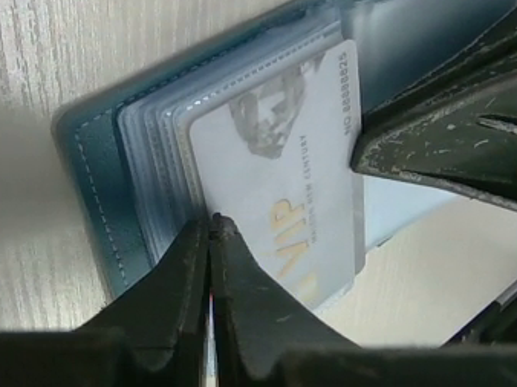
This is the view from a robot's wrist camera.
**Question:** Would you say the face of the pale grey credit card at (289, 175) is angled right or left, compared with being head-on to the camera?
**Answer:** right

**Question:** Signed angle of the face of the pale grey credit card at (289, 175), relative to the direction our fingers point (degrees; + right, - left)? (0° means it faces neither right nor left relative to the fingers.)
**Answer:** 39

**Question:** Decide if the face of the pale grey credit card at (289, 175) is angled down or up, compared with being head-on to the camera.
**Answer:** down

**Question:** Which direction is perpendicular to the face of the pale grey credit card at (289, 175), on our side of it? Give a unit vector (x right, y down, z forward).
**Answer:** x=0.64, y=0.39, z=-0.66

